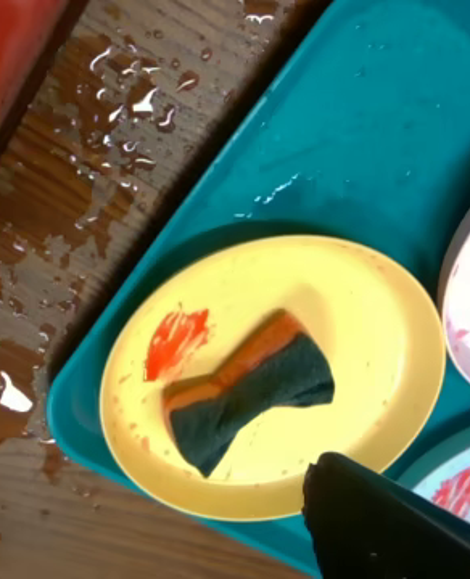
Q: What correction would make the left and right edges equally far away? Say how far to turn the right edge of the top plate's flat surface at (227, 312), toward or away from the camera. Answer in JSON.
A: {"turn": "toward", "degrees": 19}
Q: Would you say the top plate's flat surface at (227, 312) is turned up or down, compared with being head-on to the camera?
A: Down
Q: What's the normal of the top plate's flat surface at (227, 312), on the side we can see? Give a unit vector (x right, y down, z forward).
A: [0.30, 0.40, -0.86]
